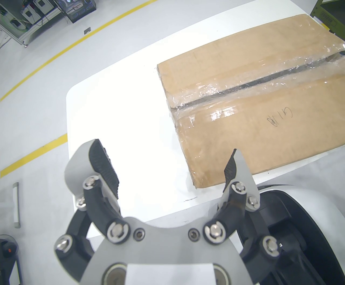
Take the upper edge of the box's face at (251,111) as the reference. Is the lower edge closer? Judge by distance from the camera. Yes
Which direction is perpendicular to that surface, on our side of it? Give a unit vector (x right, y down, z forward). x=-0.18, y=-0.19, z=-0.97
